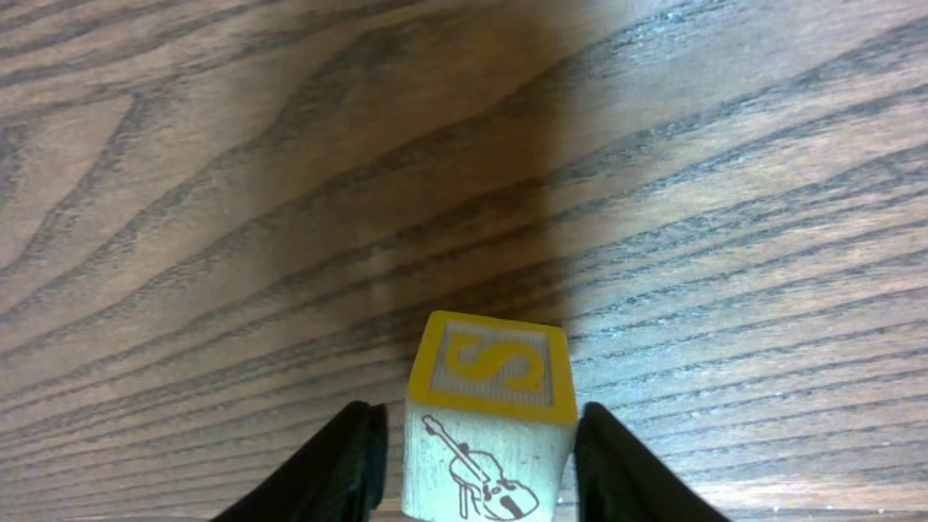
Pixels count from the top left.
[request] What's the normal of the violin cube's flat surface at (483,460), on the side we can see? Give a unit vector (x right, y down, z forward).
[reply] (-0.11, 0.30, -0.95)
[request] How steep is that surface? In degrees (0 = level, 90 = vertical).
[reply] 8°
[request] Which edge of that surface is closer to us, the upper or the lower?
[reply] Upper
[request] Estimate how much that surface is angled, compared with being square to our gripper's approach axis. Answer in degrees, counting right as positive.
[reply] -6
